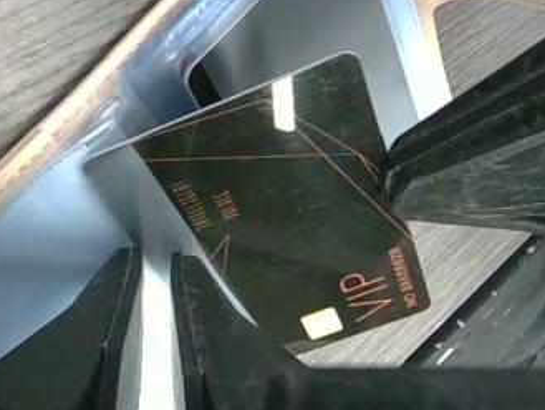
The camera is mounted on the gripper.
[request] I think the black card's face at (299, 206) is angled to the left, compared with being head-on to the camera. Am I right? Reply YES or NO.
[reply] NO
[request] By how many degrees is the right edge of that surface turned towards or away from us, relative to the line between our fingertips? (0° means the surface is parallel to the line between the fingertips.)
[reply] 3 degrees away.
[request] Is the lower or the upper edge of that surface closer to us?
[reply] Upper.
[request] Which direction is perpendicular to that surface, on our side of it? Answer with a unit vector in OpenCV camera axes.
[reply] (0.17, 0.61, -0.78)
